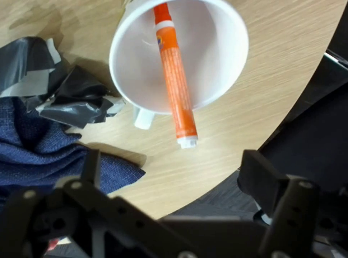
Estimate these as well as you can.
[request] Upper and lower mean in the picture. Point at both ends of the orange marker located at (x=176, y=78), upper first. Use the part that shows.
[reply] (x=160, y=4) and (x=190, y=147)
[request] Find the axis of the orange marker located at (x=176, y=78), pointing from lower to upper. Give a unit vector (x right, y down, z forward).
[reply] [-0.19, -0.97, 0.17]
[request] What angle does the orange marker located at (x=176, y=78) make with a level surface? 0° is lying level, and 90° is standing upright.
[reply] 55 deg
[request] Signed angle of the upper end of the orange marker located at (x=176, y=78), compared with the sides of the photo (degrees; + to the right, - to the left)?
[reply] -12
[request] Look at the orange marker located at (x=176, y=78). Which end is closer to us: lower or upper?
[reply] Lower
